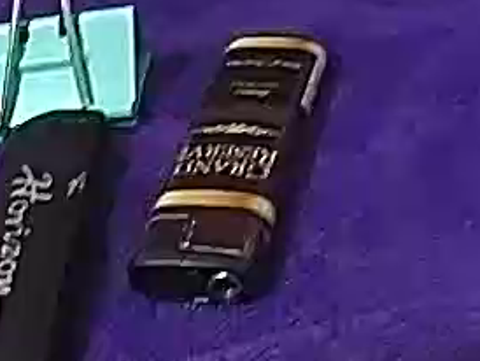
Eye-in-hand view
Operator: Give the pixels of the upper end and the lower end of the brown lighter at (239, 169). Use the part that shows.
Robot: (289, 29) and (192, 312)
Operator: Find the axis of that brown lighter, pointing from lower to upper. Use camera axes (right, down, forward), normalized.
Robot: (0.20, -0.64, 0.74)
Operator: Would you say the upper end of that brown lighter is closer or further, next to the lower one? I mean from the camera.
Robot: Further
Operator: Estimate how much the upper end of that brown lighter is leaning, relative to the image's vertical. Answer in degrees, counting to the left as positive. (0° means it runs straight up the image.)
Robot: -19
